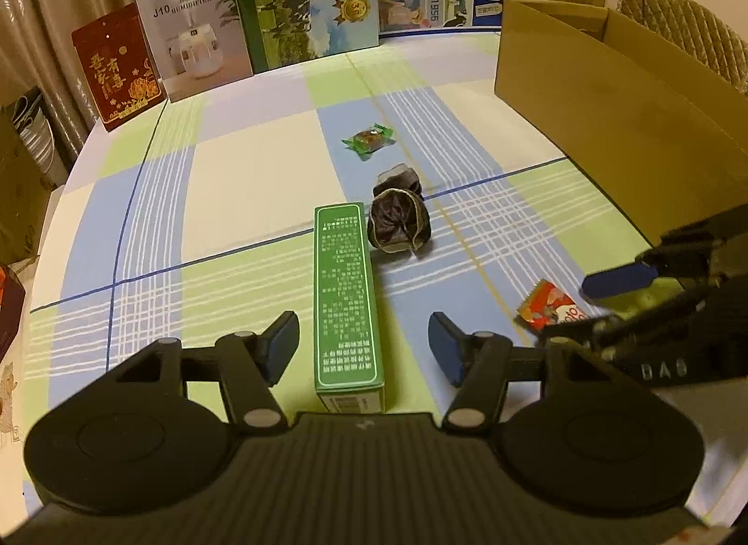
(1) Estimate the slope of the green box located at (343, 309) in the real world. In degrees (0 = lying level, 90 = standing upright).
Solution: 3°
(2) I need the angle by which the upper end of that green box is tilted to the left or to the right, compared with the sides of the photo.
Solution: Left by 4°
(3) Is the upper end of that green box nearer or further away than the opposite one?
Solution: Further away
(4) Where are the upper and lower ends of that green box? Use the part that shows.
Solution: (336, 202) and (351, 414)
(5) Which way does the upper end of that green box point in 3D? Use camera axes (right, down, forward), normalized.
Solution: (-0.11, -0.81, 0.57)
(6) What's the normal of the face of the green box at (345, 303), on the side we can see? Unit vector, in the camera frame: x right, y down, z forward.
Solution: (-0.05, -0.57, -0.82)
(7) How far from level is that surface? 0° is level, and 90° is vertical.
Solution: 3°
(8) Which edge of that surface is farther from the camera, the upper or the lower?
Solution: Upper
